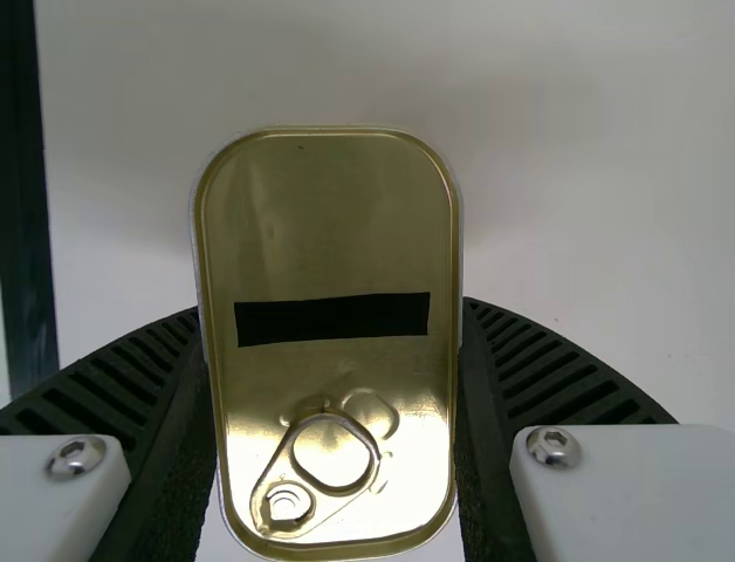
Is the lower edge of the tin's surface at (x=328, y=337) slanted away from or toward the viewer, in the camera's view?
Away
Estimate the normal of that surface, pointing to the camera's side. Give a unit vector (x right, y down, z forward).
(0.10, 0.10, -0.99)
